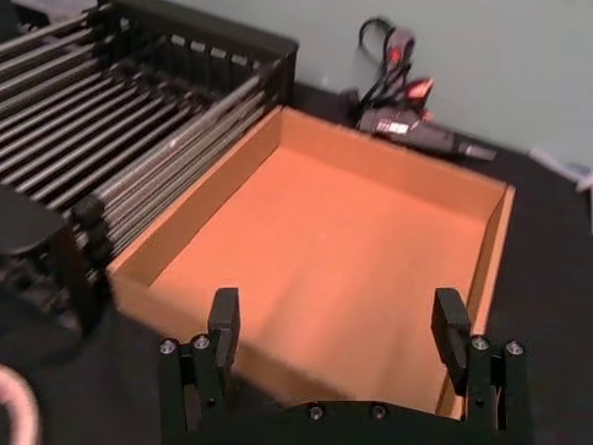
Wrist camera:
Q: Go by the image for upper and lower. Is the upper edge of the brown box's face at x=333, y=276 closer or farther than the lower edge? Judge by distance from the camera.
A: Farther.
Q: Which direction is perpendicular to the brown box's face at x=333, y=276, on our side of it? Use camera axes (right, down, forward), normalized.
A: x=0.06, y=-0.69, z=-0.72
